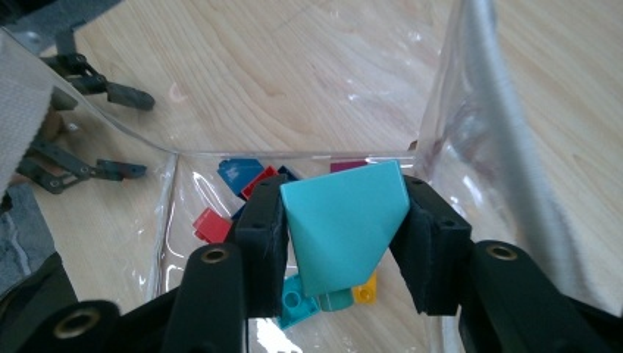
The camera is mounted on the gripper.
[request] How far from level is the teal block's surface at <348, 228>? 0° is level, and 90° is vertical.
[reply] 15 degrees
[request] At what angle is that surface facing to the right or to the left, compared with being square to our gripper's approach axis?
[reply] 0 degrees
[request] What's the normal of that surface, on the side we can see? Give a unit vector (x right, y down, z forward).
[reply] (0.00, -0.04, -1.00)
